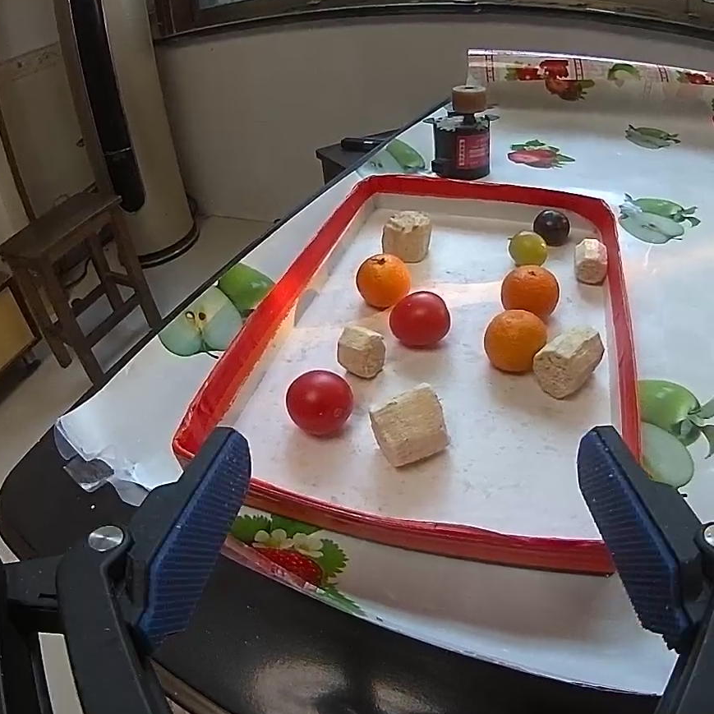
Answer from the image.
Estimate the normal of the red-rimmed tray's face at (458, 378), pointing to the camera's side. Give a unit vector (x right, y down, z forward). (-0.10, -0.73, -0.68)
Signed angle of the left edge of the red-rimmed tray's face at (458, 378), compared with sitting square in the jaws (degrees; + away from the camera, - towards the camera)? 3
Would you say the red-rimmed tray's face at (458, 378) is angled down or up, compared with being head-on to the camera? up
